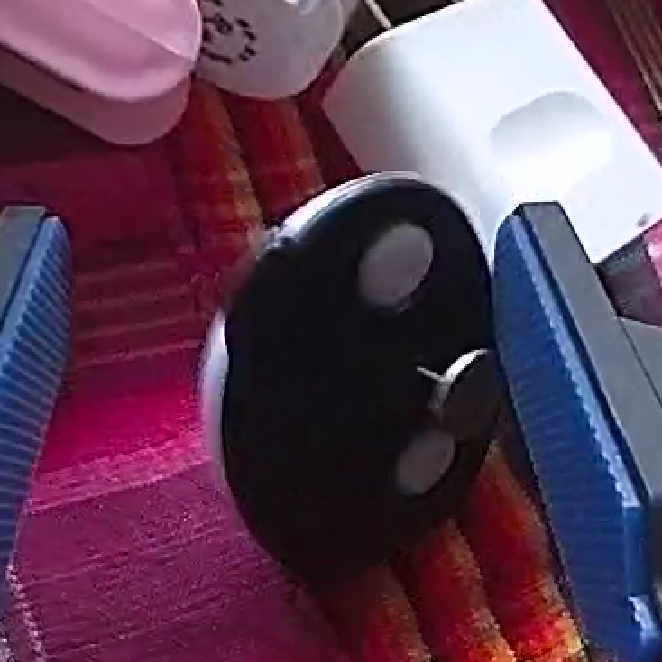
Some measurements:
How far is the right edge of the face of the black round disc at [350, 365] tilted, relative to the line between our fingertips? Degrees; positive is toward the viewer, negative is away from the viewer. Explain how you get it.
Normal (right, down, forward): [0.29, 0.18, -0.94]
Line between the fingertips: [1.00, -0.01, 0.07]
Result: -13

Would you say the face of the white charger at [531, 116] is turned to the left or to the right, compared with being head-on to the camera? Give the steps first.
Normal (right, down, forward): [0.33, -0.28, -0.90]
Result: Right

